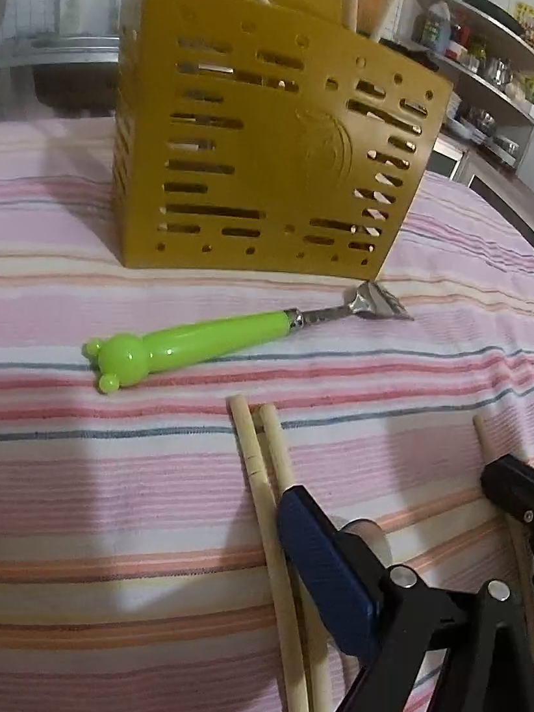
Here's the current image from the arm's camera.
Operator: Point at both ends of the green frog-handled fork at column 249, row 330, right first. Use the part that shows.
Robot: column 406, row 293 and column 89, row 370
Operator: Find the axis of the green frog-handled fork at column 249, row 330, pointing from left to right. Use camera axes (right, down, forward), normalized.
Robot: x=0.75, y=-0.22, z=0.62
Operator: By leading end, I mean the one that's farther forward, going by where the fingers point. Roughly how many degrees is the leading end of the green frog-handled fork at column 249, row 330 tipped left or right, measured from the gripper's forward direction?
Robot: right by 71 deg
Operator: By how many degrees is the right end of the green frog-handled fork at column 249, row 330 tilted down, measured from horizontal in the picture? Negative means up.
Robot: -14
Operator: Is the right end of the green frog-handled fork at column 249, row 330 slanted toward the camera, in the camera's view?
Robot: no
